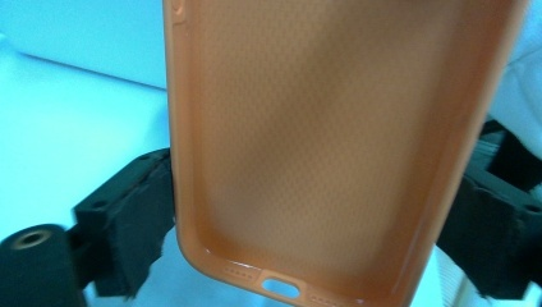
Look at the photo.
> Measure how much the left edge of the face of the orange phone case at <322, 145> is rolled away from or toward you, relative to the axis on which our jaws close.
15° away.
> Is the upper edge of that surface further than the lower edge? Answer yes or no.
No.
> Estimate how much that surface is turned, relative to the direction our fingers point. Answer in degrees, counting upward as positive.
-1
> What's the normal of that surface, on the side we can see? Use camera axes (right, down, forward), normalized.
(-0.25, 0.30, -0.92)
